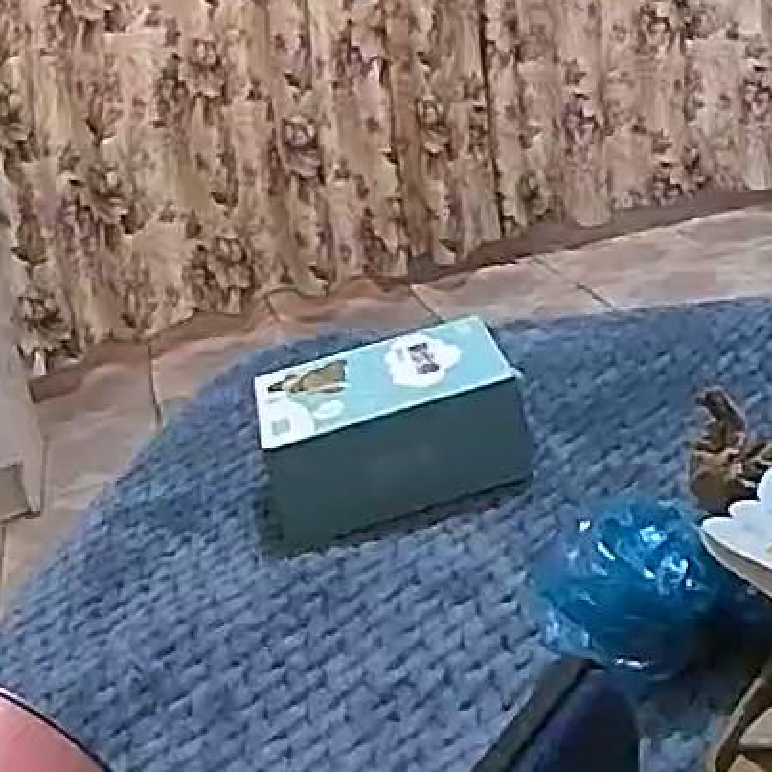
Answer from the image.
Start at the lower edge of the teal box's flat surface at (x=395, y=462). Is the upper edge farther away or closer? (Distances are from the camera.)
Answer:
closer
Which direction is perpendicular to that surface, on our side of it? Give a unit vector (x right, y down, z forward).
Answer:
[0.15, 0.31, -0.94]
